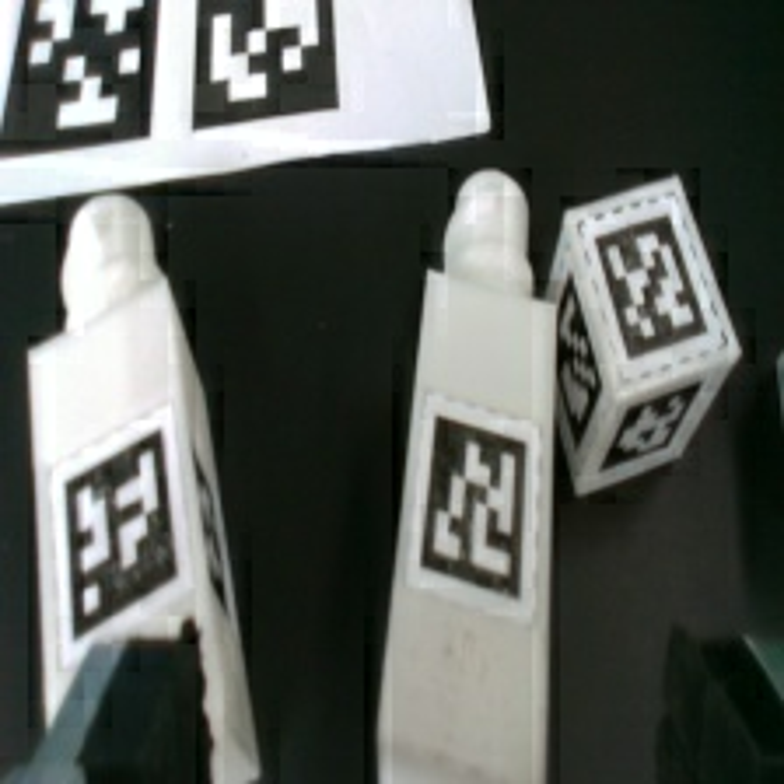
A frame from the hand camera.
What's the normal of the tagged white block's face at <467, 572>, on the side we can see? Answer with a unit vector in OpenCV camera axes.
x=-0.02, y=-0.52, z=-0.86
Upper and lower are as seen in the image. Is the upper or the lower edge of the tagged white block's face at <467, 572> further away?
upper
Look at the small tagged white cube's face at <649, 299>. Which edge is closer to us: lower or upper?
lower
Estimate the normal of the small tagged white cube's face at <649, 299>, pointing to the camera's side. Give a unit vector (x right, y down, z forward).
x=0.02, y=-0.48, z=-0.88
